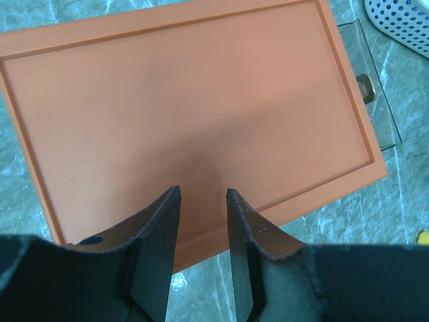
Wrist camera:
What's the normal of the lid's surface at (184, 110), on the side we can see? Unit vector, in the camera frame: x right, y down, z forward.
(0.26, -0.09, -0.96)

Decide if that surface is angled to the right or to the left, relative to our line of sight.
Right

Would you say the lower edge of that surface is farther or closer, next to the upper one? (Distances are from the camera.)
Closer

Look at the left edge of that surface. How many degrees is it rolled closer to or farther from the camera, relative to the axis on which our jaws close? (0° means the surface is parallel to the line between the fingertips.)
15 deg closer

